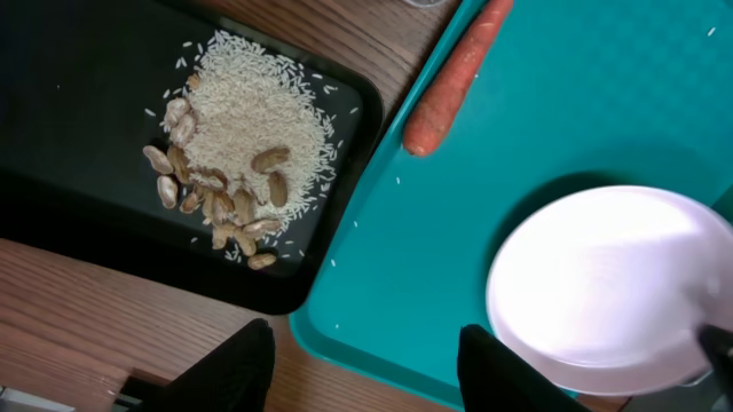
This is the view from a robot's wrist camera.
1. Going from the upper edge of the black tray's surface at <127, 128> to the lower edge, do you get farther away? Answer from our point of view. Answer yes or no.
Yes.
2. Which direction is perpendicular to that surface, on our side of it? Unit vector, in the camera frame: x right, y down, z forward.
x=0.06, y=0.34, z=-0.94
